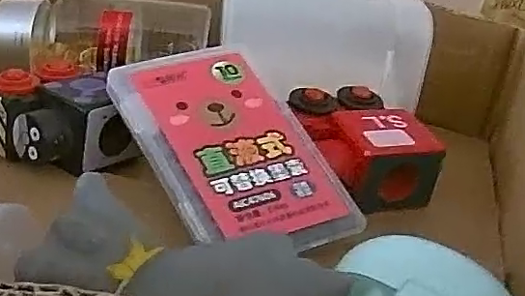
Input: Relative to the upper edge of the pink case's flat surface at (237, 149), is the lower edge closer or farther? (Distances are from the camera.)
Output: closer
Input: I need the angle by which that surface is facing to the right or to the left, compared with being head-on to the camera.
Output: 18 deg to the right
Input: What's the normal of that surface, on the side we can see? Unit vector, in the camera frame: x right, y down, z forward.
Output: x=0.27, y=-0.62, z=-0.74
